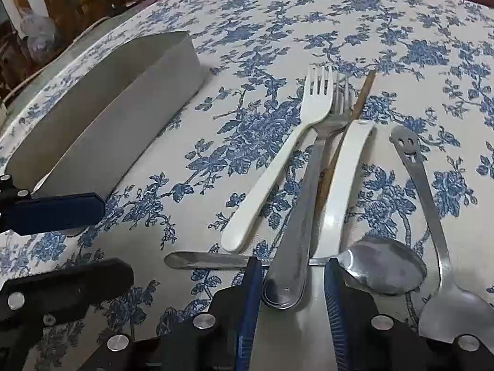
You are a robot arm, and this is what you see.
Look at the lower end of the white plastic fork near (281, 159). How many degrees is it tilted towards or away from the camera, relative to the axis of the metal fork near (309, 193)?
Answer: away by 7 degrees
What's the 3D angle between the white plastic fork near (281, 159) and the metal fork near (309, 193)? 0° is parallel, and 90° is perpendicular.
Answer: 9 degrees
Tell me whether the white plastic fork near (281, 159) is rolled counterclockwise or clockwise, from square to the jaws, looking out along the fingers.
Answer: clockwise
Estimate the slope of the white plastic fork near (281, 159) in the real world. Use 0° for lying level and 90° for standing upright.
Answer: 2 degrees
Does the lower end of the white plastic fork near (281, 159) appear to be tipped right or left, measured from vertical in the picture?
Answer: left
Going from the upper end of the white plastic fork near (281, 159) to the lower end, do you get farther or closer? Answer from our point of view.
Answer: closer
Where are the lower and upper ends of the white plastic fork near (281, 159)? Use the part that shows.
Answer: (225, 250) and (338, 70)
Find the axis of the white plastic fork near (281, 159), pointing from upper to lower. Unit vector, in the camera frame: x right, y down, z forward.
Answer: x=-0.48, y=0.74, z=-0.47
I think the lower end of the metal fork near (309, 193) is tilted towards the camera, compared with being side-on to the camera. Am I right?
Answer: yes
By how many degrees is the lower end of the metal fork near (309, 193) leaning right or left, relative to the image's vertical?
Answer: left by 17 degrees
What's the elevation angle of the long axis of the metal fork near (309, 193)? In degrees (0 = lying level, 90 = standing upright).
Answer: 6 degrees
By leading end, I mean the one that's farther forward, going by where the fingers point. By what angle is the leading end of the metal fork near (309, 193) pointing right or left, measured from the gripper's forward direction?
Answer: right by 19 degrees
